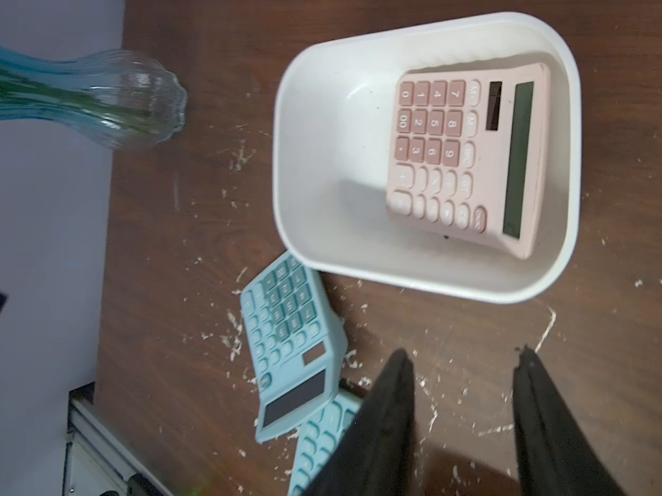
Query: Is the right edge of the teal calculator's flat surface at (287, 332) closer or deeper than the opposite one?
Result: Closer.
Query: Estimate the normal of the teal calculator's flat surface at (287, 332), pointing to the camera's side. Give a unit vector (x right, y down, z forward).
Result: x=-0.74, y=0.04, z=-0.67
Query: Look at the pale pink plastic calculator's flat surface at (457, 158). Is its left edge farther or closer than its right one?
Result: Farther.
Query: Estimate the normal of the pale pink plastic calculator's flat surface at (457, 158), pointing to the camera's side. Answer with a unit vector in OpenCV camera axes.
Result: x=-0.79, y=0.13, z=-0.60
